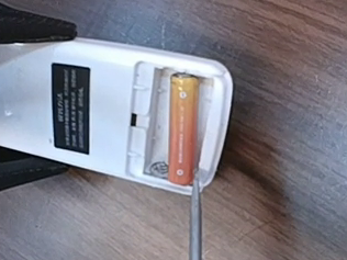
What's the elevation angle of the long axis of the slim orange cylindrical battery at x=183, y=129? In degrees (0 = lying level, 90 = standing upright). 23 deg.
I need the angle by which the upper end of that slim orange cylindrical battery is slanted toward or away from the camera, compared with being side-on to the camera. 21 deg toward.
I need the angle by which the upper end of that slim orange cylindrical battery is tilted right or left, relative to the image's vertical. 3 deg right.
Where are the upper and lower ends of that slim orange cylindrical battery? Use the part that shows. x=185, y=74 and x=180, y=184
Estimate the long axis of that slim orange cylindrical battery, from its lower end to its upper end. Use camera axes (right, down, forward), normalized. (0.03, -0.94, -0.35)
